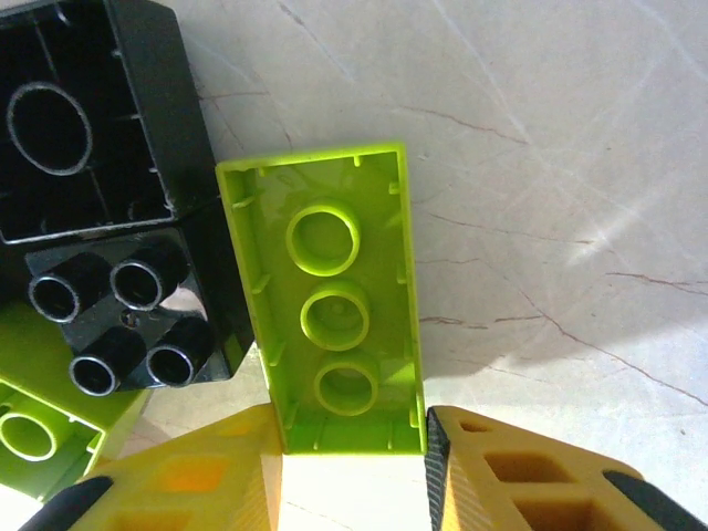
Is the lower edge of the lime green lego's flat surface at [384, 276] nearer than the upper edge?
no

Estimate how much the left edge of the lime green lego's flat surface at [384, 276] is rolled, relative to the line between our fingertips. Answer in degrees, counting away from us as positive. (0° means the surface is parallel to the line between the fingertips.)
4

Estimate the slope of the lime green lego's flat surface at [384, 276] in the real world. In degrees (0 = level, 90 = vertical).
3 degrees

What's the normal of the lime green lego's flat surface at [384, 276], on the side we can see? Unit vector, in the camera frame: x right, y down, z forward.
[-0.07, 0.34, -0.94]

